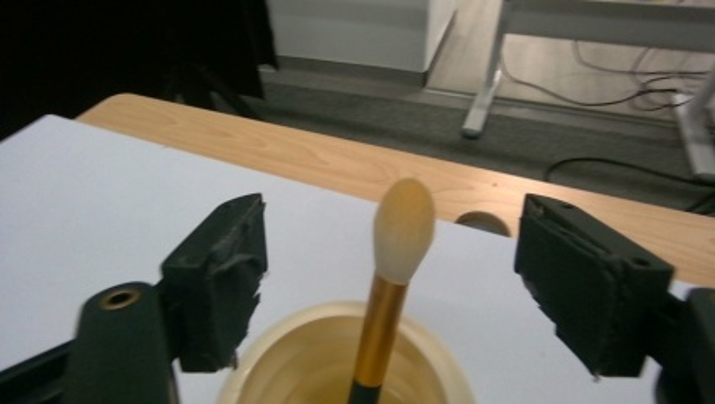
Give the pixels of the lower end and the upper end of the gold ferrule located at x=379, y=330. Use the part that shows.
x=365, y=386 and x=392, y=279
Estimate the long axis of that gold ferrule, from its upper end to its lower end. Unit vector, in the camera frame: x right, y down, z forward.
[-0.19, 0.93, 0.31]
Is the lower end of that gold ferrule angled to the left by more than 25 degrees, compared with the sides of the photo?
No
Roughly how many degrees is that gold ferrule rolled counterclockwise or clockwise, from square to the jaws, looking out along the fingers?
10 degrees CW
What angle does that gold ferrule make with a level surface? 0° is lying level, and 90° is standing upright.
58 degrees
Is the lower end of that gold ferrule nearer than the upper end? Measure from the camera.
No
